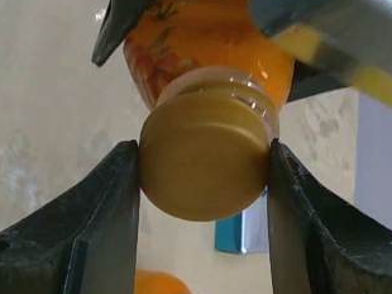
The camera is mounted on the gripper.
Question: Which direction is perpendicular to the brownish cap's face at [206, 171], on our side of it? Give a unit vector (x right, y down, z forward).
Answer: (-0.02, 0.59, -0.81)

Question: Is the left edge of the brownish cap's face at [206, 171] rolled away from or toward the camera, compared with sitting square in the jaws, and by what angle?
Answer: 0 degrees

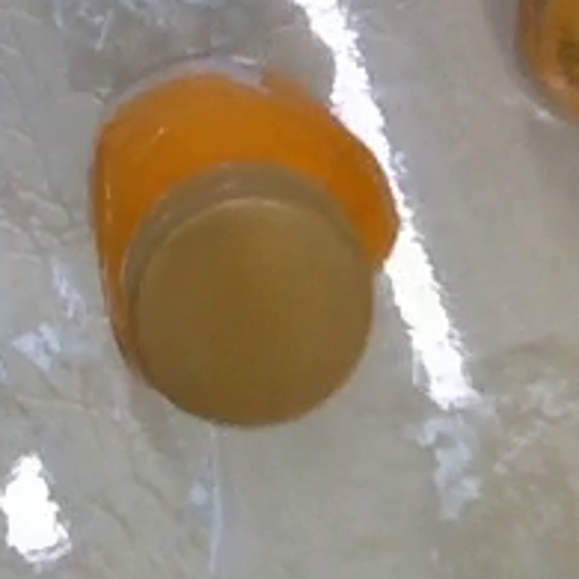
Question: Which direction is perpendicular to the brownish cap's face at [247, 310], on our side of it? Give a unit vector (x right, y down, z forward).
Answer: (0.13, 0.25, -0.96)

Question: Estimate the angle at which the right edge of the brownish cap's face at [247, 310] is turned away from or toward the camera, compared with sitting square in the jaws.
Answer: Away by 9 degrees

